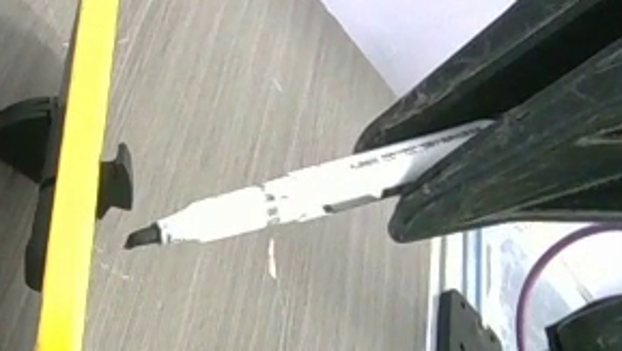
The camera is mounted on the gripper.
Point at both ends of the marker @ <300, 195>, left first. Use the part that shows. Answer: <125, 247> and <494, 137>
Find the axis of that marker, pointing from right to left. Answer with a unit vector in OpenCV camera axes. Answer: [-0.87, 0.25, -0.44]
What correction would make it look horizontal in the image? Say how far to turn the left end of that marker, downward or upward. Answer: turn it upward by 17 degrees
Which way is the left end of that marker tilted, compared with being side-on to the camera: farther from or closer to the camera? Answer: closer to the camera
